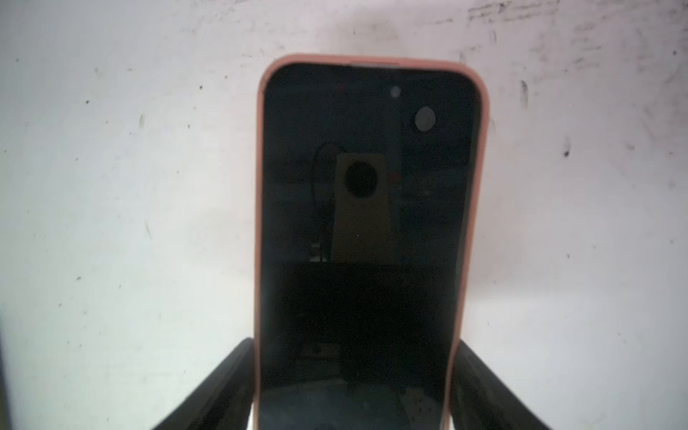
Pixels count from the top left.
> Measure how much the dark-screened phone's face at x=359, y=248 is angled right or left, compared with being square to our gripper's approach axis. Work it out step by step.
Normal (right, down, forward): [-0.05, 0.11, -0.99]
Fingers: [0.01, -0.46, 0.89]
Result: 2° left
